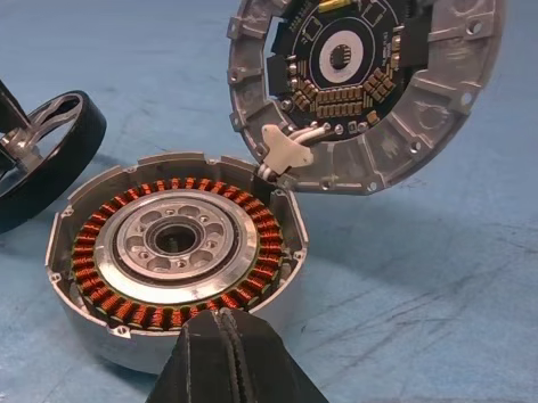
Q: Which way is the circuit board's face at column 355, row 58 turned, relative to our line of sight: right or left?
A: Left.
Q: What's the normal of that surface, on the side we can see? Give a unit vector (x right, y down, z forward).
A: (-0.57, 0.07, -0.82)
